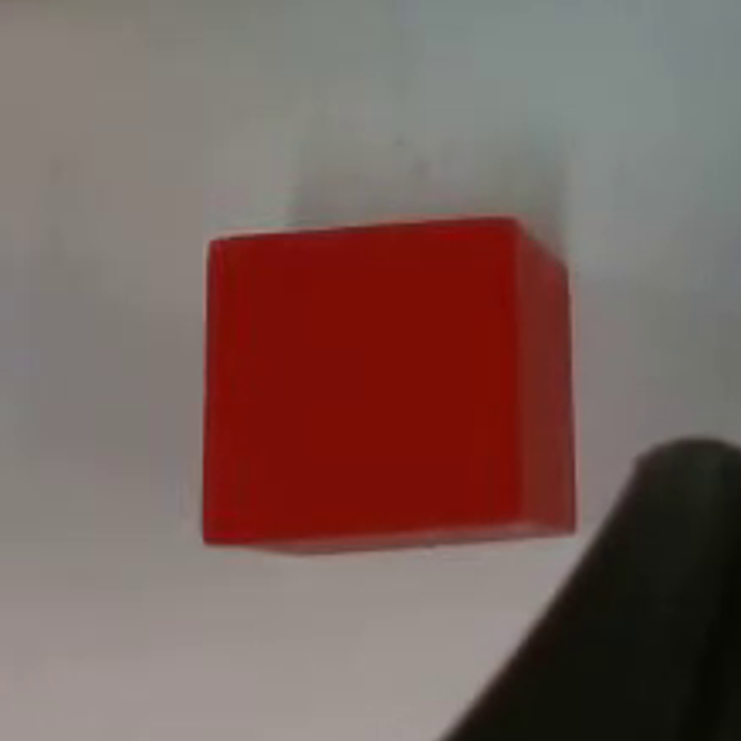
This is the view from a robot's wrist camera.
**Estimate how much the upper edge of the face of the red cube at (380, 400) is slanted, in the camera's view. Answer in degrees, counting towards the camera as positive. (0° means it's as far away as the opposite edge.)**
-8

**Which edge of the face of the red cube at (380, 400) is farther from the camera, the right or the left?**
The left edge.

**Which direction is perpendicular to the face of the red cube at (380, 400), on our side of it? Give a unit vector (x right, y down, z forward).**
[-0.28, -0.15, -0.95]

